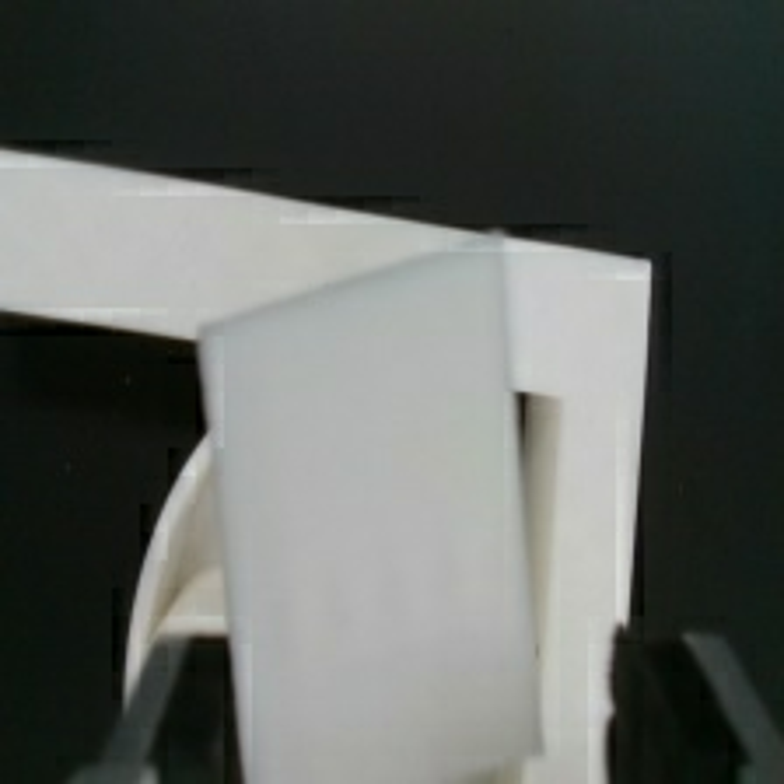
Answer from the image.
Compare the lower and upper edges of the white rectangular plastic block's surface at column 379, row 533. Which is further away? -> lower
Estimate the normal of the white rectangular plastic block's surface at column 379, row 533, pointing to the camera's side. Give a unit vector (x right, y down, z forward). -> x=0.00, y=0.10, z=-1.00
